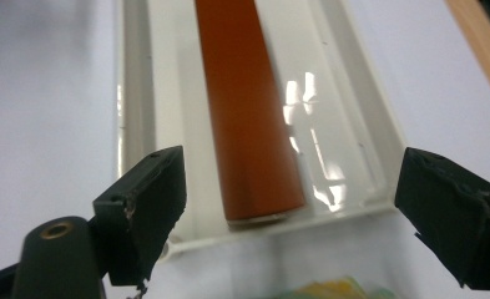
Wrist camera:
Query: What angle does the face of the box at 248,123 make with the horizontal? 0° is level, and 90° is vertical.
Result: 2 degrees
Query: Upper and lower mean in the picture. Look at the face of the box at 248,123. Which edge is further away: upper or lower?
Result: upper
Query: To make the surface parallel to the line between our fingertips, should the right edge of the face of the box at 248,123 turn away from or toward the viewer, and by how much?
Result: turn it 4 degrees toward the viewer
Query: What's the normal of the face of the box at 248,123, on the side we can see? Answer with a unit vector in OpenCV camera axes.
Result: [0.02, -0.36, -0.93]
